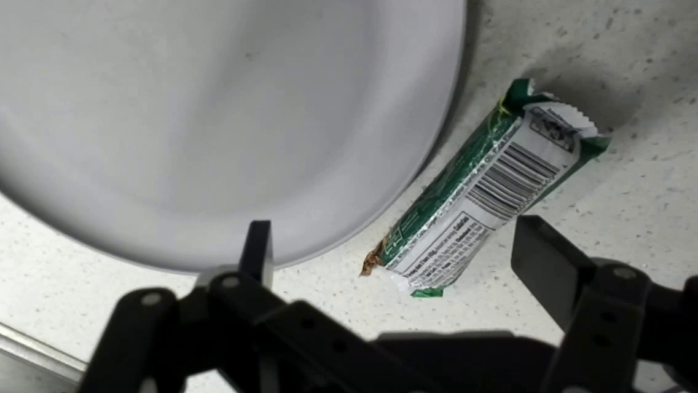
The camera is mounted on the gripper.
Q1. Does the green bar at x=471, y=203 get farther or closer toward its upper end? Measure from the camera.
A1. closer

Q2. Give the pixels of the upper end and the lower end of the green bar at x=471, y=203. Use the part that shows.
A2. x=564, y=100 and x=388, y=295

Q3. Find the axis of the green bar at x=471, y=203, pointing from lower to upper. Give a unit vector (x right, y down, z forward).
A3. x=0.49, y=-0.71, z=-0.51

